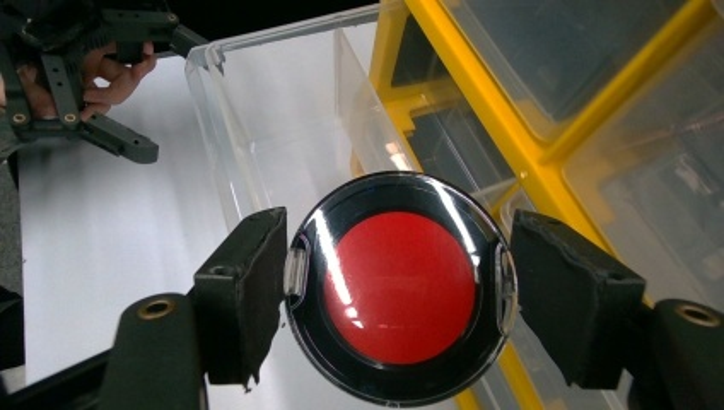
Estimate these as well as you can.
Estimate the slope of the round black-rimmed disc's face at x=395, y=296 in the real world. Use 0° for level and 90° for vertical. 14°
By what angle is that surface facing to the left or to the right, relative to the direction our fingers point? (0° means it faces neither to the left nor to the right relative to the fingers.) 4° to the left
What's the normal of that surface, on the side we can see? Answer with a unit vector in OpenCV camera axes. (-0.04, -0.27, -0.96)
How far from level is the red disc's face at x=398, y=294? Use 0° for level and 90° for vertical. 13°
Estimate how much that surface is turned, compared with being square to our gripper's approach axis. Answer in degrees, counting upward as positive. 33
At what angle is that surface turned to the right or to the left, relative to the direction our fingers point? 2° to the left
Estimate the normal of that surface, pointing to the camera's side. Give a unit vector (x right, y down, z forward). (-0.03, -0.26, -0.96)
